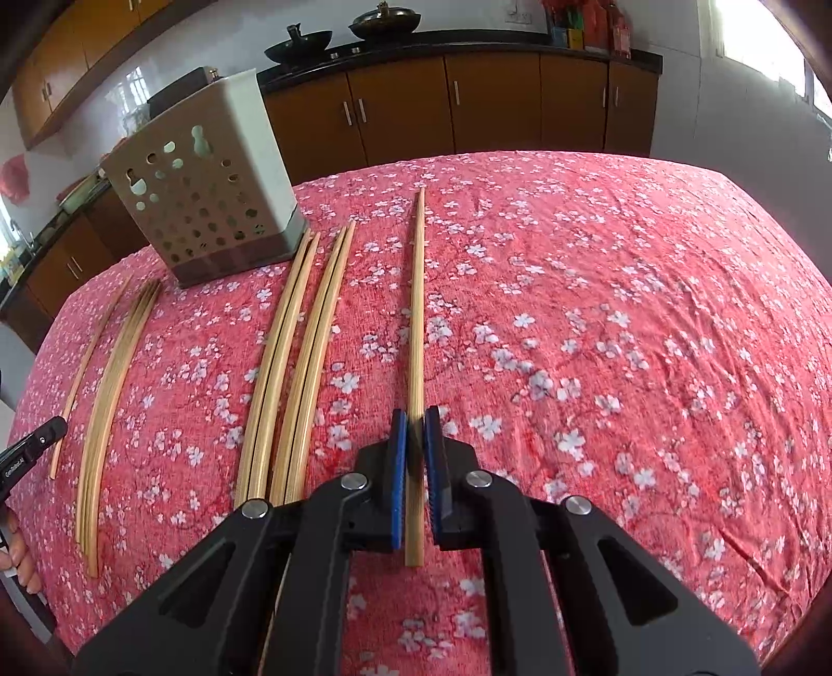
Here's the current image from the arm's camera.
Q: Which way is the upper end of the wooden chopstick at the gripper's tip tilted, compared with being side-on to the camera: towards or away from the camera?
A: away
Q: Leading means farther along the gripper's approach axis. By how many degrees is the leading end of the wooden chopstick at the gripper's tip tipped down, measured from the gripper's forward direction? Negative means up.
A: -37
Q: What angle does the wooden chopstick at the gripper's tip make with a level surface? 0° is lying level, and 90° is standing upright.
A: 0°
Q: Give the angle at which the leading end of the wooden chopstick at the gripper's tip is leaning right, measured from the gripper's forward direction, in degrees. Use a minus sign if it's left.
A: 1
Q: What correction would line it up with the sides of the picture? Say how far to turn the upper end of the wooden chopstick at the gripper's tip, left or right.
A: turn it 1° left
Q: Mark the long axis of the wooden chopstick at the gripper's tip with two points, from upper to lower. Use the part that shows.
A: x=419, y=188 and x=413, y=566
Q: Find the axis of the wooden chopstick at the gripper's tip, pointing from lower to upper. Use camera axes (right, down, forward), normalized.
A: (0.02, -0.78, 0.62)
